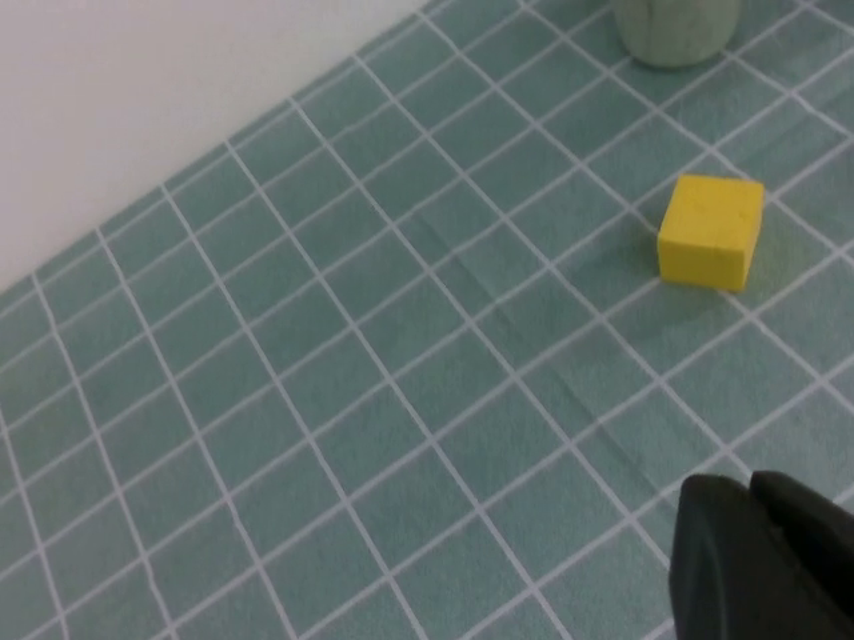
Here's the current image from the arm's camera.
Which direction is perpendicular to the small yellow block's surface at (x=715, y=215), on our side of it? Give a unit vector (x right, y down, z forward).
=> x=-0.33, y=-0.46, z=-0.82
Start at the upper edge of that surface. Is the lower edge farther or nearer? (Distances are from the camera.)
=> nearer
